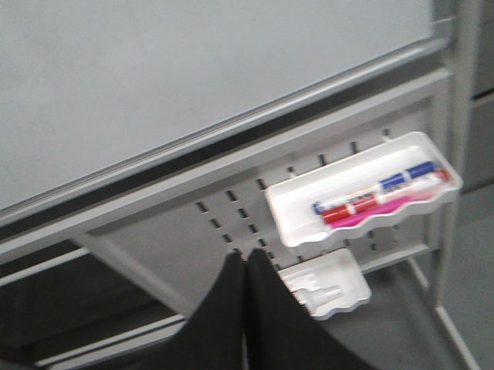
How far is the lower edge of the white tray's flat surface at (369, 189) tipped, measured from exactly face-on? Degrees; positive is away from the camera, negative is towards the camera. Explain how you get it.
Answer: Normal (right, down, forward): x=-0.31, y=-0.52, z=-0.80
Result: -31
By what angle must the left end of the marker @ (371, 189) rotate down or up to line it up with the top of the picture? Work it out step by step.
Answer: Ends: left (314, 211); right (435, 165)
Result: turn it 21° up
